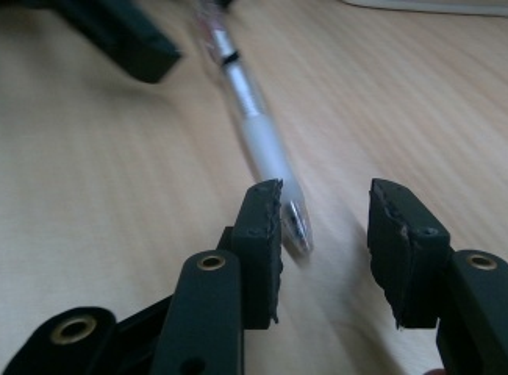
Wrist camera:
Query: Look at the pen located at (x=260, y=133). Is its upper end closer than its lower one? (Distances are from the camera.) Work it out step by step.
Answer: Ends: upper (x=201, y=0); lower (x=313, y=250)
Axis, lower to upper (right, down, forward): (-0.31, -0.80, 0.51)
Result: no
